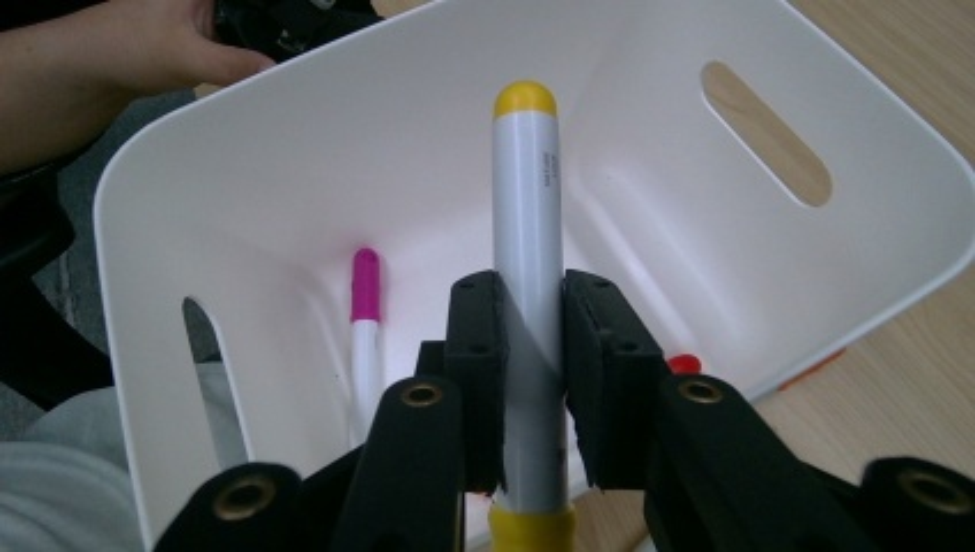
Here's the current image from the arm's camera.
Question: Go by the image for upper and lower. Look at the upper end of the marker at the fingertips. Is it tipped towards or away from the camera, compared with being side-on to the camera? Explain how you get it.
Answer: Ends: upper <525, 81>; lower <539, 523>
Axis, lower to upper (right, down, forward): x=-0.02, y=-0.98, z=0.17
Result: Away from the camera.

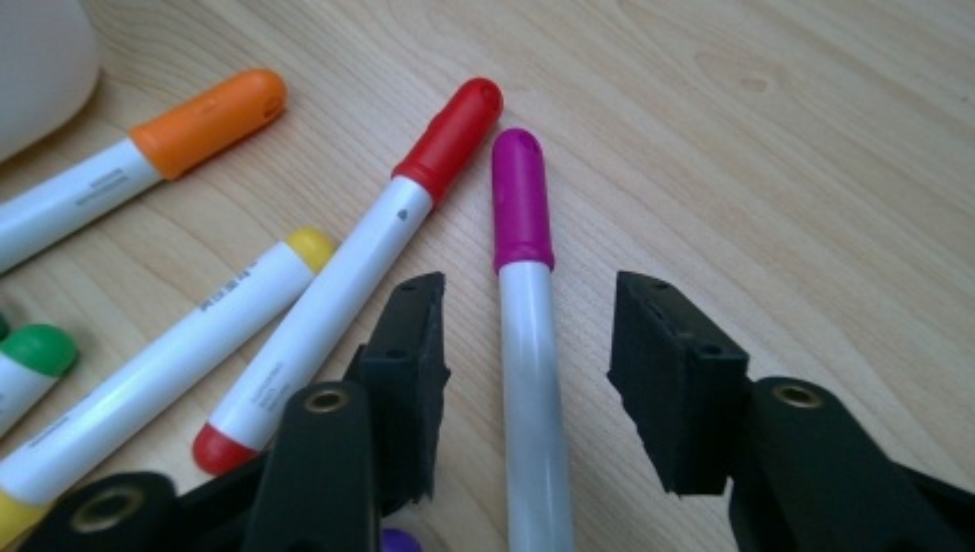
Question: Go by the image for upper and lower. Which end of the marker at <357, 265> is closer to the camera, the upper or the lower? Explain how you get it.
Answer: Ends: upper <493, 84>; lower <205, 470>
Axis, lower to upper (right, down, forward): x=0.50, y=-0.80, z=0.34
Result: The lower end.

